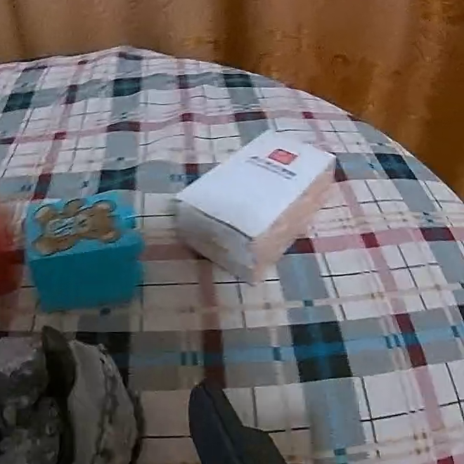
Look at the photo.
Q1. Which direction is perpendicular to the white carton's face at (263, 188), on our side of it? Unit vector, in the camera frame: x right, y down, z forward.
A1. (0.06, -0.72, -0.70)

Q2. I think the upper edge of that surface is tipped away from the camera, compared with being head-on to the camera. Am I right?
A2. Yes.

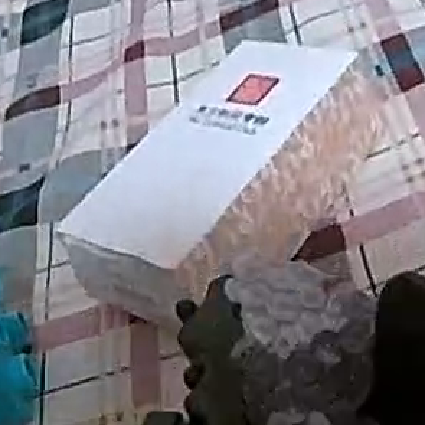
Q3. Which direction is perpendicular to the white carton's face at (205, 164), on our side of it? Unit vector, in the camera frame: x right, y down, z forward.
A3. (-0.36, -0.68, -0.64)

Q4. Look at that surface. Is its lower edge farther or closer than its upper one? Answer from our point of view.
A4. Closer.

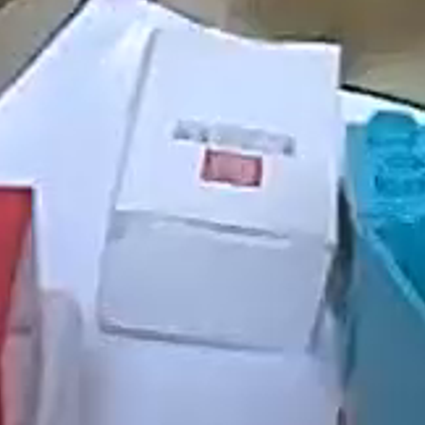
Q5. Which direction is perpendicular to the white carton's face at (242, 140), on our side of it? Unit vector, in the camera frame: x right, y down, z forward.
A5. (0.11, -0.83, -0.54)

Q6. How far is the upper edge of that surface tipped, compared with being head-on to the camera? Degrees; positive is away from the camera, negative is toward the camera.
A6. 60

